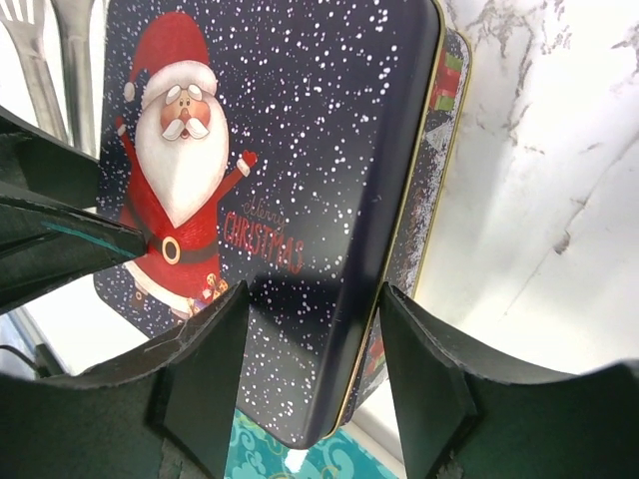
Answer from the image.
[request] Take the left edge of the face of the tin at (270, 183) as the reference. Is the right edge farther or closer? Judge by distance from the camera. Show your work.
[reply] Normal (right, down, forward): [-0.56, 0.11, -0.82]
Result: closer
